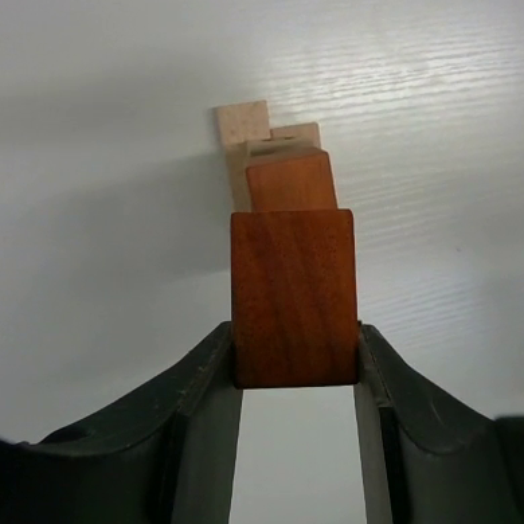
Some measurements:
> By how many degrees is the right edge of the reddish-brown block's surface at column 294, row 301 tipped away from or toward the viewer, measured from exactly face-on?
toward the viewer by 1°
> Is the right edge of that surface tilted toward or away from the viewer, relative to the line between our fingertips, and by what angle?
away from the viewer by 2°
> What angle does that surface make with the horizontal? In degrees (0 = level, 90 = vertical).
18°
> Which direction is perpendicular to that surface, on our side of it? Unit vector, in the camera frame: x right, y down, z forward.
[-0.08, -0.01, -1.00]
